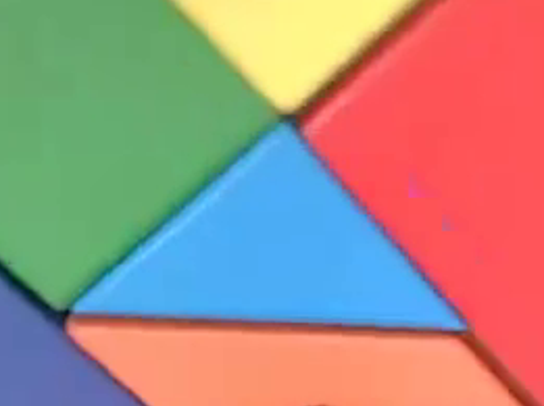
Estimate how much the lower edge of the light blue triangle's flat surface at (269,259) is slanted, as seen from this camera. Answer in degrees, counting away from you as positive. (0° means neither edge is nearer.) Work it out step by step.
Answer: Normal (right, down, forward): x=-0.02, y=0.28, z=-0.96
Result: 20
